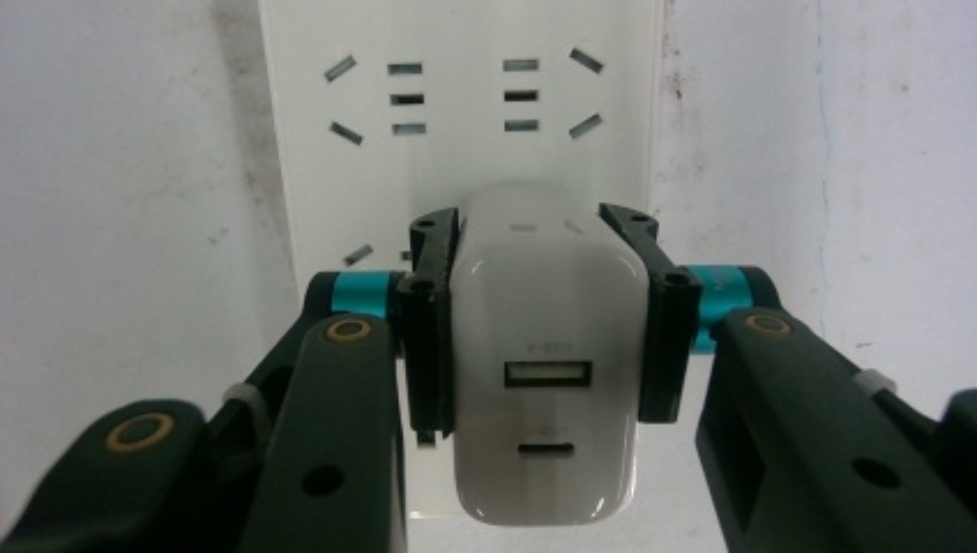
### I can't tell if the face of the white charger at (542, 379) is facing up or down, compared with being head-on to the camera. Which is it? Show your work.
Normal (right, down, forward): (-0.01, 0.31, -0.95)
Result: down

